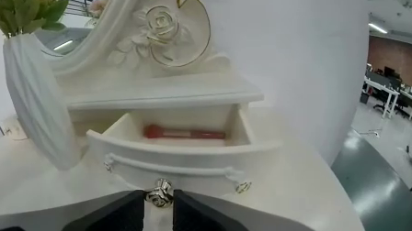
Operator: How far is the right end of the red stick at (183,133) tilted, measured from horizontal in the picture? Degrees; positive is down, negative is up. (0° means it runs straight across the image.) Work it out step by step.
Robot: Ends: right (224,135); left (143,131)
Result: 3
